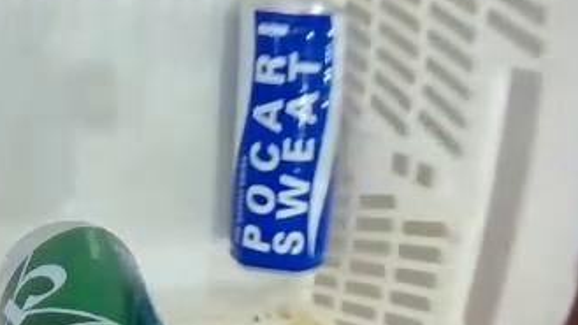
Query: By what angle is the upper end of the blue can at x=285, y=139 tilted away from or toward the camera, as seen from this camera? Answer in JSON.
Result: {"direction": "toward", "degrees": 12}
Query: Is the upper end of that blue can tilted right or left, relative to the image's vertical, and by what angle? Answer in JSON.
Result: {"direction": "right", "degrees": 5}
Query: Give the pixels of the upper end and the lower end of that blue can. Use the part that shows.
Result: x=293, y=7 and x=271, y=270
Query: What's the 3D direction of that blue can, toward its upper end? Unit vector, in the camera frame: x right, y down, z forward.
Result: x=0.09, y=-0.97, z=-0.23
